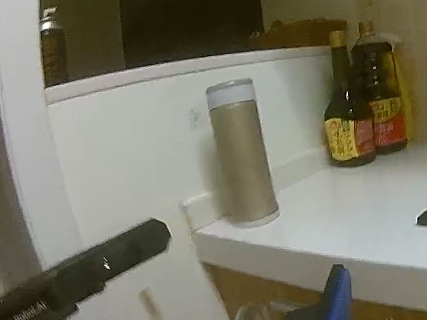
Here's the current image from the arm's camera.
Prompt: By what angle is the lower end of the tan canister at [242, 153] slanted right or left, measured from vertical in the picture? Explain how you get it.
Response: Ends: lower [258, 225]; upper [230, 81]
Result: right by 11°

